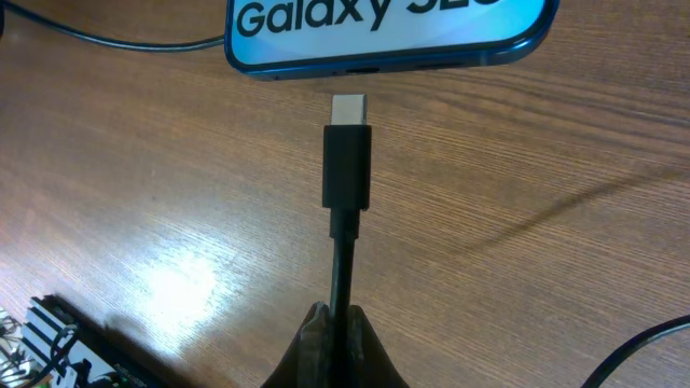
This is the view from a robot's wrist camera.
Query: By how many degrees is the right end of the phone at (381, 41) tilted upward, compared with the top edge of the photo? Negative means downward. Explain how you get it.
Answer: Ends: right (552, 36); left (225, 48)
Result: 2
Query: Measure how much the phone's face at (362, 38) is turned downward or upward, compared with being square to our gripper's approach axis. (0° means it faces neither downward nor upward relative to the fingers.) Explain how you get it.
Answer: Normal (right, down, forward): x=-0.37, y=0.00, z=-0.93
Fingers: x=0.00, y=-0.42, z=0.91
Result: Upward by 24°.
